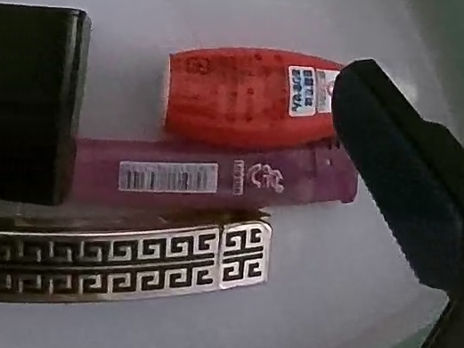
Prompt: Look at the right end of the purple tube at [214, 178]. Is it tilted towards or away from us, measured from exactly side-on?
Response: Away.

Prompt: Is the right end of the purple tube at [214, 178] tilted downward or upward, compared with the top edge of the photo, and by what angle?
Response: 1 degree down.

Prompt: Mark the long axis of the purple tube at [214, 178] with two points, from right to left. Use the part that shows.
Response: [357, 175] and [71, 169]

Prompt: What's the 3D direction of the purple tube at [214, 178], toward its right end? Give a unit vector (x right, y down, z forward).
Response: (0.99, 0.04, 0.16)

